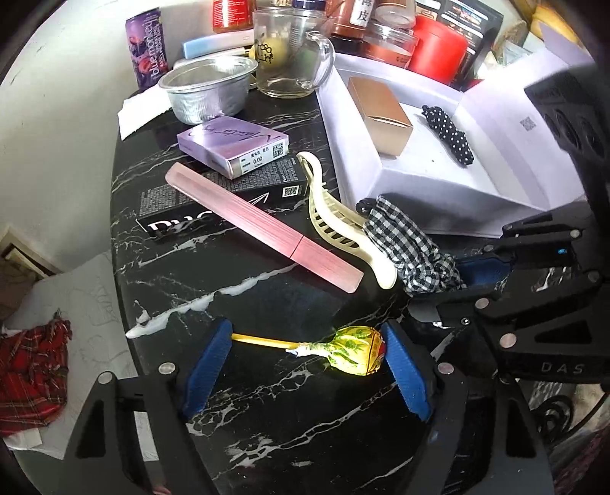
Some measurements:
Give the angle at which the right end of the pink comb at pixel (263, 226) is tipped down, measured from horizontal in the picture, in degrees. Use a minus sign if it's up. 31
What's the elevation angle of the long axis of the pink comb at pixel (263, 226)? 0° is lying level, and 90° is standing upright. 10°
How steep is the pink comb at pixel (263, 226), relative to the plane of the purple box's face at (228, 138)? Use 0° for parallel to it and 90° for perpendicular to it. 19°
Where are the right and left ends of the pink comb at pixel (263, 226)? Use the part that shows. (358, 285) and (169, 169)
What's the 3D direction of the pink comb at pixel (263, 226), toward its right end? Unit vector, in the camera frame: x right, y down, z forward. [0.85, 0.53, 0.04]
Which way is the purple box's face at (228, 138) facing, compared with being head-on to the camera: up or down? up
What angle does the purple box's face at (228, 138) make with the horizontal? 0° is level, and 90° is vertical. 13°
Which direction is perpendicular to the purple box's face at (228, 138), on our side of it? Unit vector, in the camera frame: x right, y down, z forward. [0.04, -0.63, -0.77]
